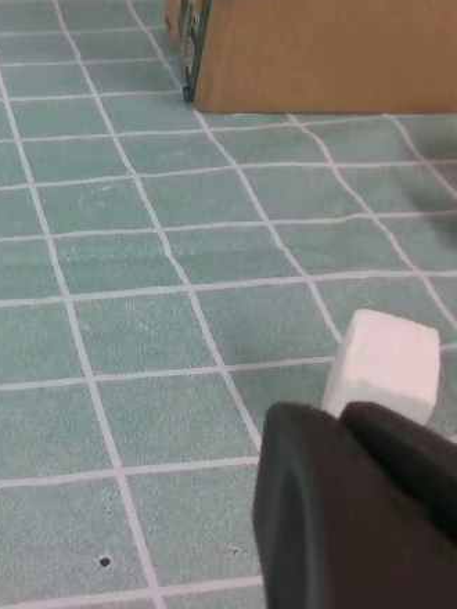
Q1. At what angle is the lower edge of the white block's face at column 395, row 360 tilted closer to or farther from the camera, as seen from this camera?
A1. Closer to the camera by 45 deg.

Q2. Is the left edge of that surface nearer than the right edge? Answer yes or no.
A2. Yes.

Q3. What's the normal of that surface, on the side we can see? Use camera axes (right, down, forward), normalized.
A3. (0.14, -0.72, -0.68)

